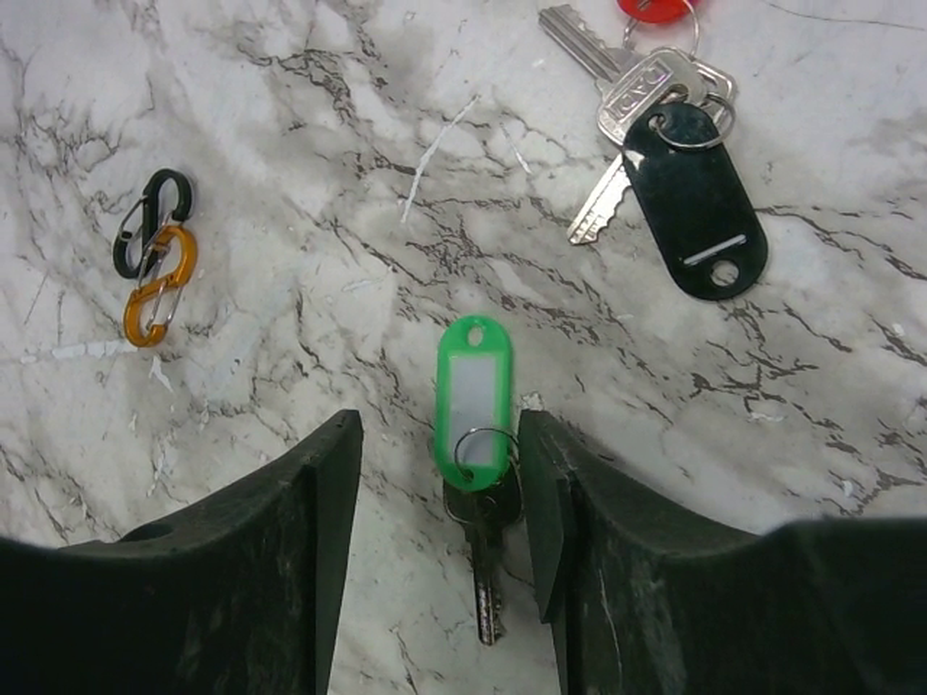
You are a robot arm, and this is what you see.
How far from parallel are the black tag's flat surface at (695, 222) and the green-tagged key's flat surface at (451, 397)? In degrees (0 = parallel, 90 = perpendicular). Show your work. Normal (right, down, forward): [-0.47, 0.11, -0.88]
Other normal: [-0.48, -0.09, -0.87]
Result: 11 degrees
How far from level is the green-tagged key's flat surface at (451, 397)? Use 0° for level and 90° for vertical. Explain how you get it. Normal (right, down, forward): [-0.48, -0.09, -0.87]
Up: [-0.46, -0.05, -0.89]
Result: 3 degrees
